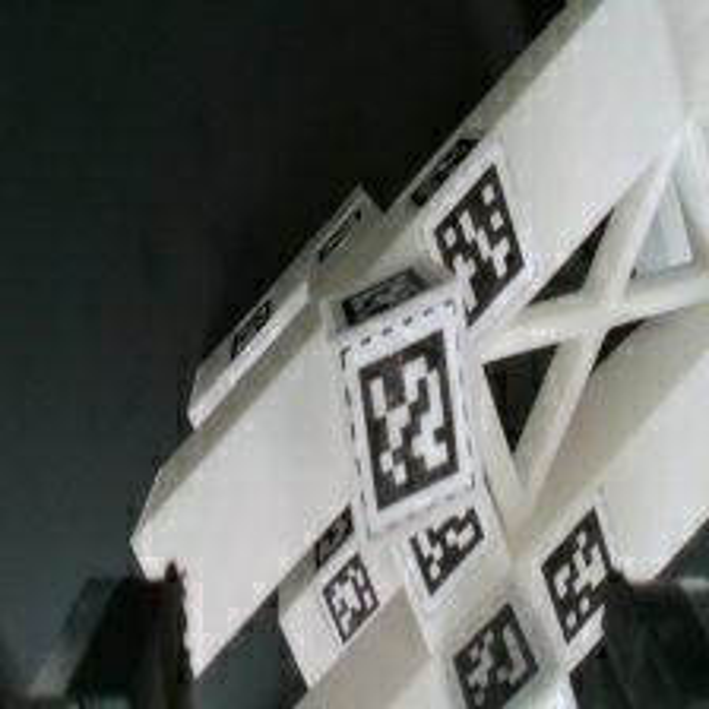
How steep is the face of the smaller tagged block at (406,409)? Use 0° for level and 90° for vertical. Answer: 2 degrees
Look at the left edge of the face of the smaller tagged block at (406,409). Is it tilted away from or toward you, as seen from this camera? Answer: Toward
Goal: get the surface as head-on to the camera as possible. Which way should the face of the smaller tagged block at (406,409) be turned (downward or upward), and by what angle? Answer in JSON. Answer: {"turn": "up", "degrees": 16}
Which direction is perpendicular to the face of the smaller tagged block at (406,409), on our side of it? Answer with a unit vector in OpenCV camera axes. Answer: (0.08, 0.21, -0.97)
